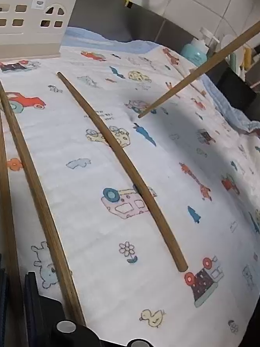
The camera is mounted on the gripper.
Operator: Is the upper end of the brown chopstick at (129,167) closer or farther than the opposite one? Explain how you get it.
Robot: Ends: upper (57,73); lower (184,271)
Axis, lower to upper (right, down, forward): [-0.50, -0.79, 0.36]
Result: farther
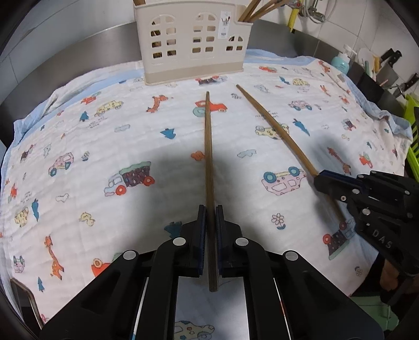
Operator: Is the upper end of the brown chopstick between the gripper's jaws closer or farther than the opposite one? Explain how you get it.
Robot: Ends: upper (206,91); lower (213,291)
Axis, lower to upper (right, down, forward): [-0.03, -0.86, 0.51]
Result: farther
